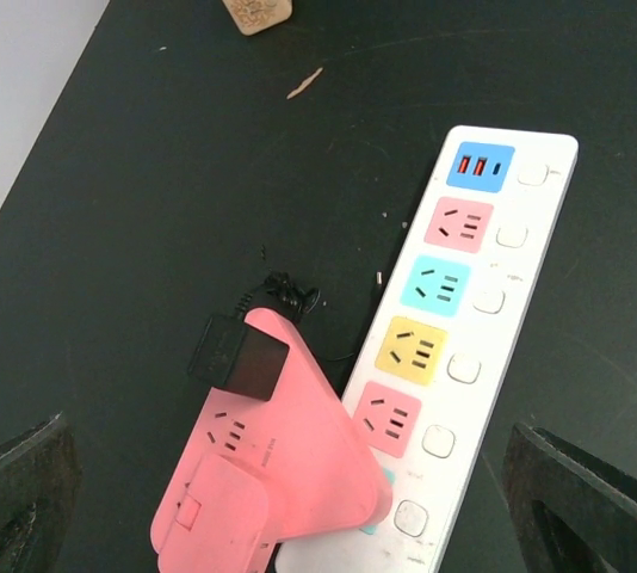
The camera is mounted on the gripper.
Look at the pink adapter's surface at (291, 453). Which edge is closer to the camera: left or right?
the right edge
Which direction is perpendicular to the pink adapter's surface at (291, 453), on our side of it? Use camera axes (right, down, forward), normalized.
(-0.35, -0.37, -0.86)
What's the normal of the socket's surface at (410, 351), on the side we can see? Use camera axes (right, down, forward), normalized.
(-0.33, -0.36, -0.87)
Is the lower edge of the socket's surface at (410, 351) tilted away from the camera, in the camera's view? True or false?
false
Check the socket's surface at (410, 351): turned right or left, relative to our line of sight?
left
